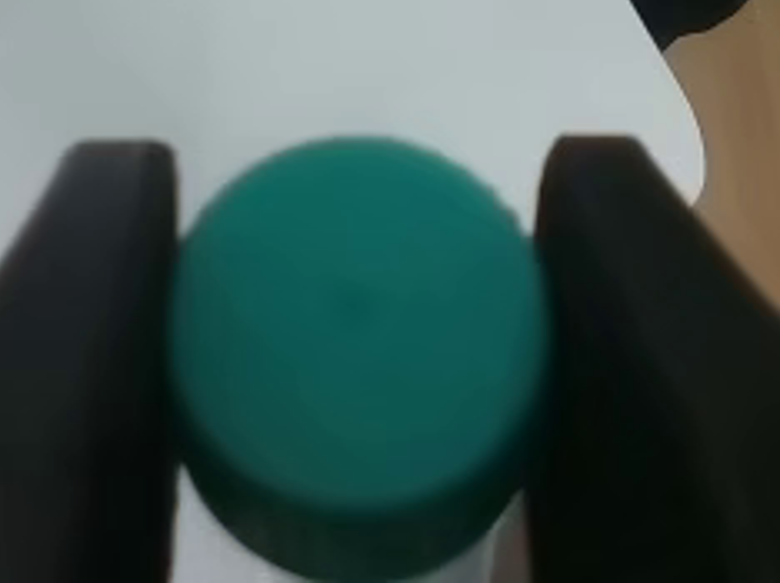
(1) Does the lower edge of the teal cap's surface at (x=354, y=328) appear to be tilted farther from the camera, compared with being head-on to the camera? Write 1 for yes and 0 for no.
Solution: 0
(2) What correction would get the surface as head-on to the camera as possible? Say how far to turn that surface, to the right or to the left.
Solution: Turn it to the left by 2°
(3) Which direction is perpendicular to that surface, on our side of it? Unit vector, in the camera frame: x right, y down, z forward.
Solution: x=0.05, y=-0.48, z=-0.88
